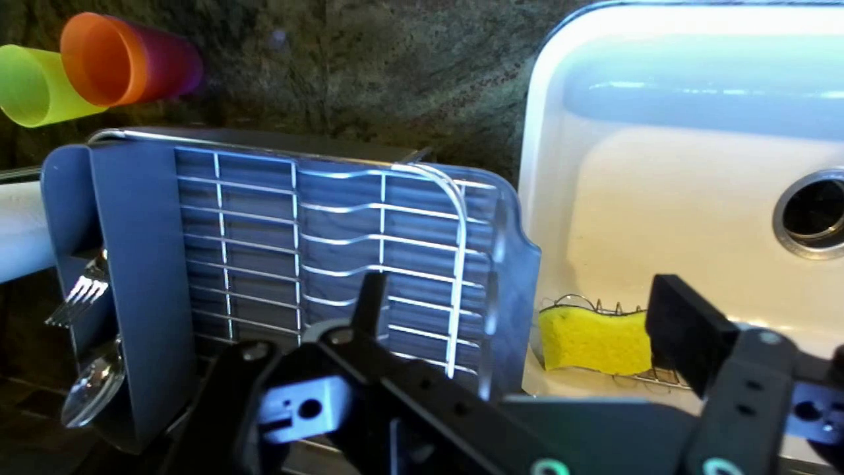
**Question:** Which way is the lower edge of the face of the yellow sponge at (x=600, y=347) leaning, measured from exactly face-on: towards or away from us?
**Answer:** Away from us

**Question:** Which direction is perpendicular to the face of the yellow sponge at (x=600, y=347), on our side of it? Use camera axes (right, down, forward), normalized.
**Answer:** x=-0.24, y=0.33, z=-0.91

